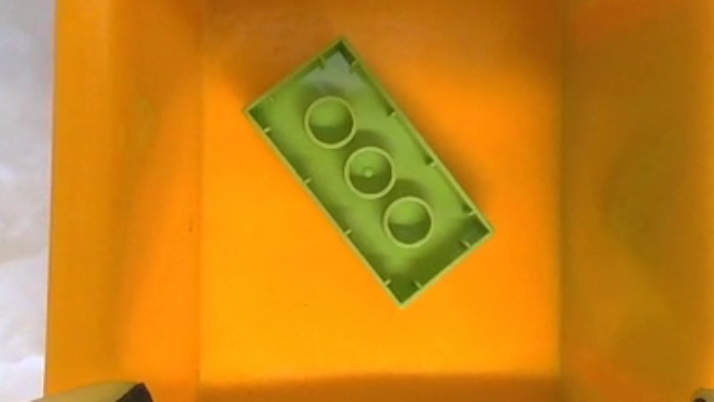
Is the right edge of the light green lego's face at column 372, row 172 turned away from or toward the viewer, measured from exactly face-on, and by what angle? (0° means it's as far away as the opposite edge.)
4° away.
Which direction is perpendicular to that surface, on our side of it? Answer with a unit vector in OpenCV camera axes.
[0.04, 0.01, -1.00]
